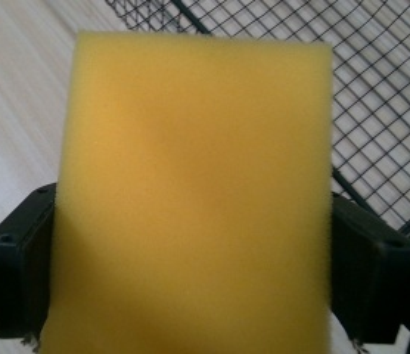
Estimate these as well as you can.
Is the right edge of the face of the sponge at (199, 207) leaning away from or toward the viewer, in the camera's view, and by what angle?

7 deg away

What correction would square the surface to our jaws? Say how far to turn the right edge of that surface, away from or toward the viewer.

Turn it 2 deg away from the viewer

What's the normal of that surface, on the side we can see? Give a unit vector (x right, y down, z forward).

(0.14, -0.03, -0.99)

